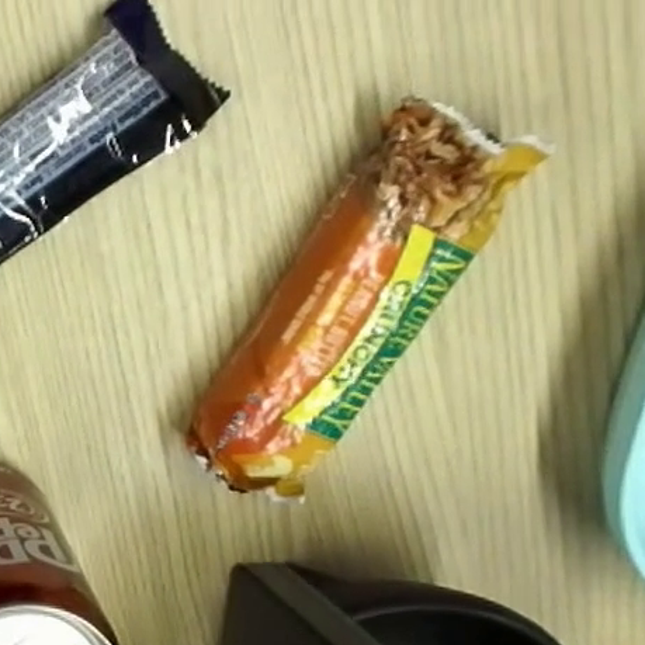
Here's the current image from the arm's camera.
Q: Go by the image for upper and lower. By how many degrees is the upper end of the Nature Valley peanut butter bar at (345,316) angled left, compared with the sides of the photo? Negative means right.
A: -36
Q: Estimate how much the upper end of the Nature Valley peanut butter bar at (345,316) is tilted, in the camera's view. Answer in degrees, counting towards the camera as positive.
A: -2
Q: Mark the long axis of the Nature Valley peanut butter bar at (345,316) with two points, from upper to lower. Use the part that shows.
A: (485,121) and (225,483)
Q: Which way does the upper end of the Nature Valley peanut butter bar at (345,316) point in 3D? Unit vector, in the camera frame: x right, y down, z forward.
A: [0.52, -0.85, 0.02]
